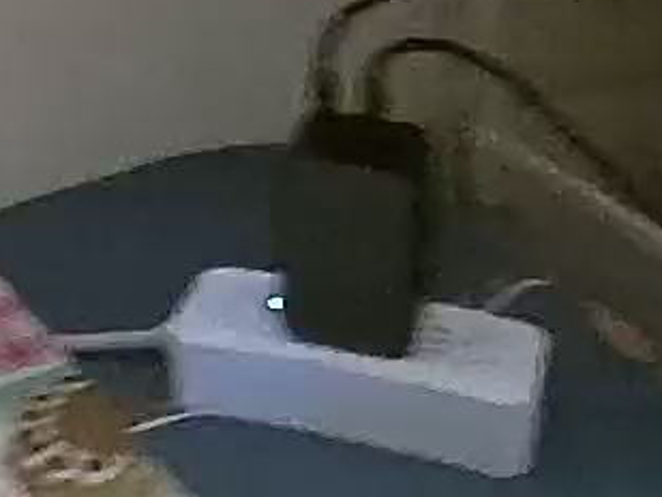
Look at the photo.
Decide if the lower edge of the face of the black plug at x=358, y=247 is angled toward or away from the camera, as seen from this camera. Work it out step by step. Normal (right, down, forward): [-0.20, 0.45, -0.87]
Result: away
